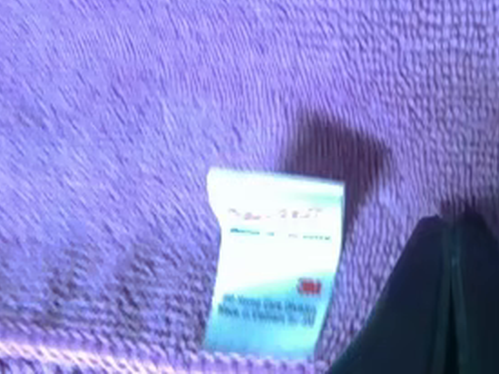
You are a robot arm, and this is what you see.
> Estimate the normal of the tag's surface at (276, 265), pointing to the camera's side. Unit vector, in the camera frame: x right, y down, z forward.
[-0.49, -0.03, -0.87]
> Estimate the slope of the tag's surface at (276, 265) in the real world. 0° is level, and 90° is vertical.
2°
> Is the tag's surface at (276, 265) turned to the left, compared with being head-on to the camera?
Yes
